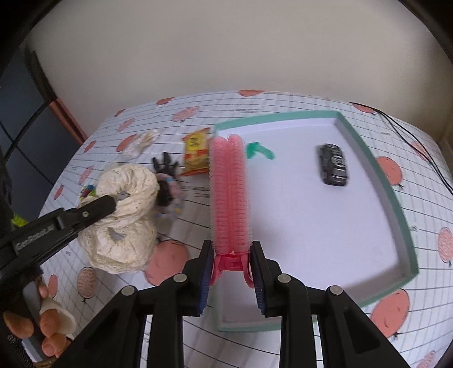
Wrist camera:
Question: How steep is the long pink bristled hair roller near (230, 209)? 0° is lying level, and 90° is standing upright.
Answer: 25 degrees.

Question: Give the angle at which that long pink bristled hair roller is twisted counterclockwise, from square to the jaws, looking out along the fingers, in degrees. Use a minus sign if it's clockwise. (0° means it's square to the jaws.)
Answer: 3

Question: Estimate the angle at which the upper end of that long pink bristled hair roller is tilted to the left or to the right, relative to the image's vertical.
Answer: To the left by 3 degrees.

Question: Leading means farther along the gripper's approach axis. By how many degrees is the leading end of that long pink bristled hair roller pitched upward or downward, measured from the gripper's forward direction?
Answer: Upward by 69 degrees.

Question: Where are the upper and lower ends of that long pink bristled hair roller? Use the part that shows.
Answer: (226, 134) and (234, 283)

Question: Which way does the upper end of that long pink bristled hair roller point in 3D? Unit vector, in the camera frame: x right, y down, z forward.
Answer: x=-0.05, y=-0.98, z=0.20

